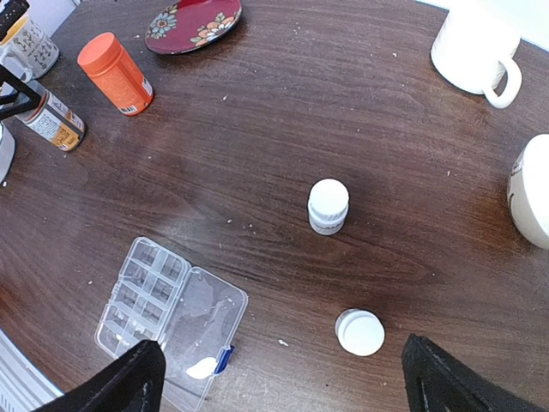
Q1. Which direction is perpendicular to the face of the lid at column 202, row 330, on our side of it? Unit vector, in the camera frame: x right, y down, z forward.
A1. [-0.05, -0.28, -0.96]

